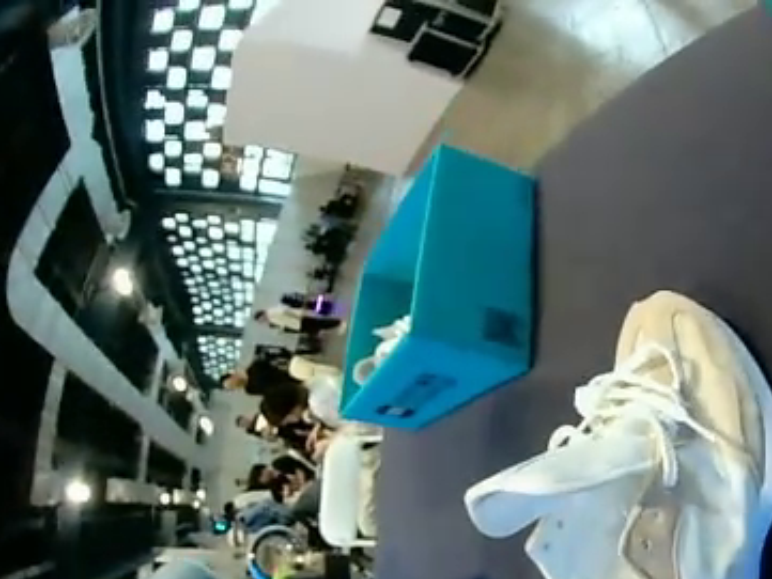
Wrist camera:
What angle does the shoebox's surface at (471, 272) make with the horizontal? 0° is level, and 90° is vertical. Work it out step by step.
Normal (right, down, forward): x=0.29, y=-0.46, z=-0.84
Up: x=-0.95, y=-0.25, z=-0.18
Result: 90 degrees

